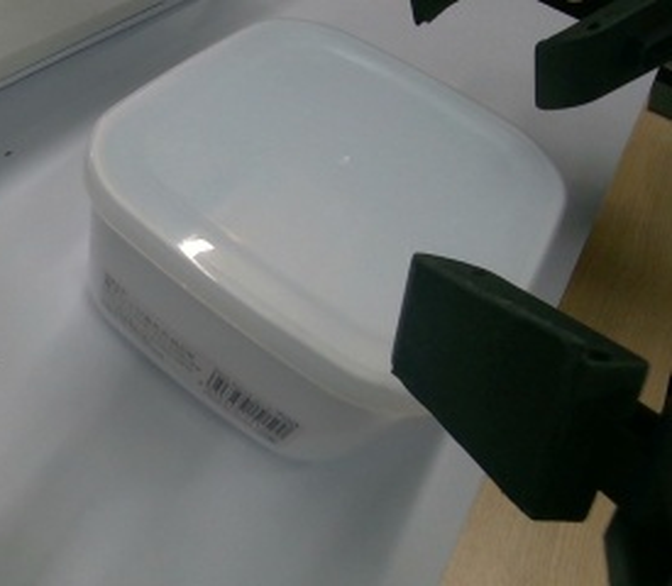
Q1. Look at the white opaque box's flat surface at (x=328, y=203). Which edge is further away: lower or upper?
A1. upper

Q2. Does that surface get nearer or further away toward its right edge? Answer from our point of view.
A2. further away

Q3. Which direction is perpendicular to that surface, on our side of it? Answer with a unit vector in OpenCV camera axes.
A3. x=0.44, y=-0.54, z=-0.71

